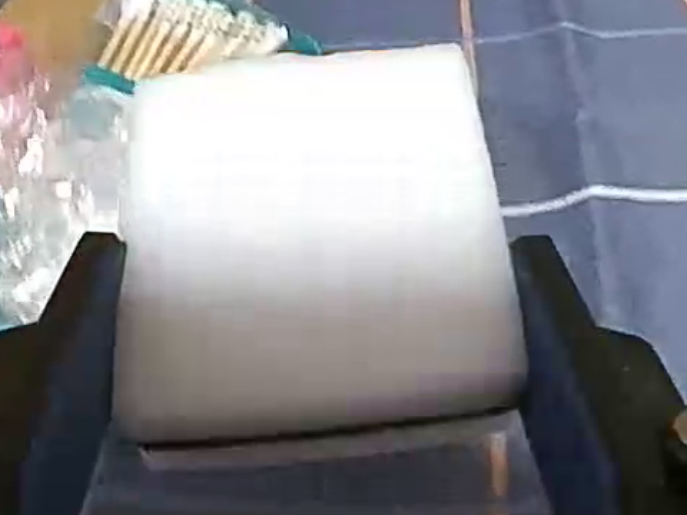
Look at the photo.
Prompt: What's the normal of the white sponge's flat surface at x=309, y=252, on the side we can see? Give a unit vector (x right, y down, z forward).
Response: (-0.09, -0.42, -0.90)

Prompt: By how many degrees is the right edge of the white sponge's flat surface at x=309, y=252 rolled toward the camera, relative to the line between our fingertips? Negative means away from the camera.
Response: 7

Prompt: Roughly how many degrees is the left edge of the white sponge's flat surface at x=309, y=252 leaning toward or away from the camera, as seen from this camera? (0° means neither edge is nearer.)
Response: 8 degrees away from the camera

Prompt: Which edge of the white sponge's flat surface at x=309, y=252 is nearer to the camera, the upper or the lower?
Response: the lower edge

